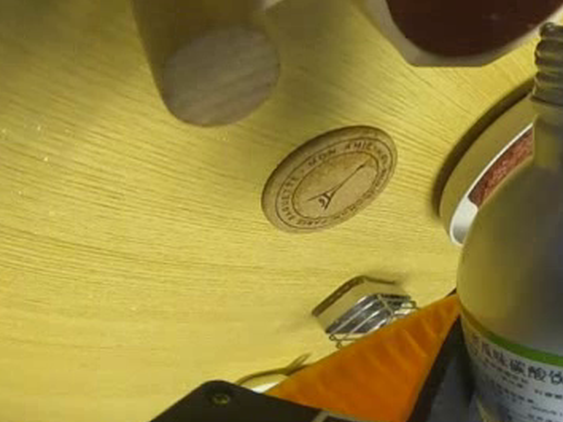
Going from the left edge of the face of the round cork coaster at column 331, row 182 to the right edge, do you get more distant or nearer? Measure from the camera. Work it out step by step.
Normal (right, down, forward): (0.47, 0.65, -0.60)
Result: More distant.
